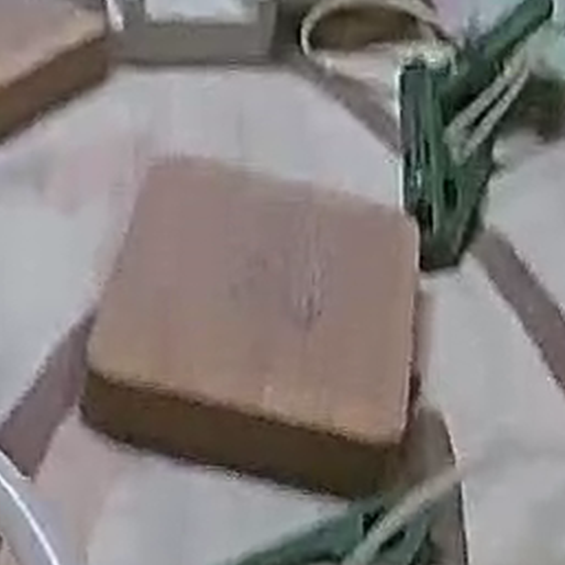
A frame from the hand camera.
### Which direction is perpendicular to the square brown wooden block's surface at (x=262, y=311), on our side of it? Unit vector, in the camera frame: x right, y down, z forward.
(0.18, -0.75, -0.63)

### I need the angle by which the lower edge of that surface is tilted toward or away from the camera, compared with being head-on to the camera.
49° toward

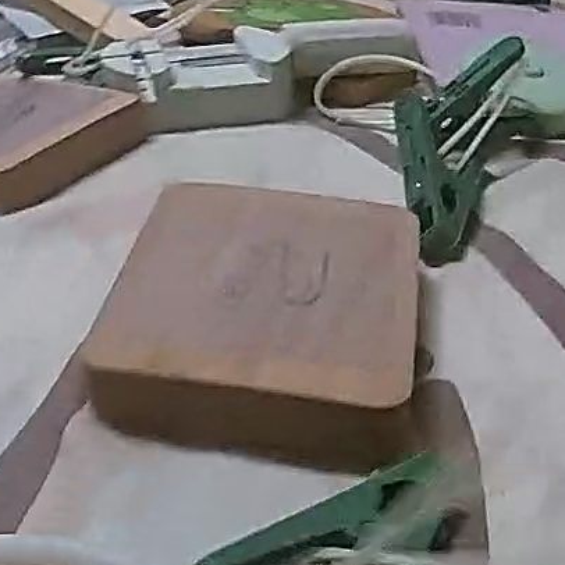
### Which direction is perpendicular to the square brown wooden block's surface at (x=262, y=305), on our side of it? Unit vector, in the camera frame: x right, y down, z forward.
(0.01, -0.81, -0.58)

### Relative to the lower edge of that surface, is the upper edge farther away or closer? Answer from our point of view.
farther away

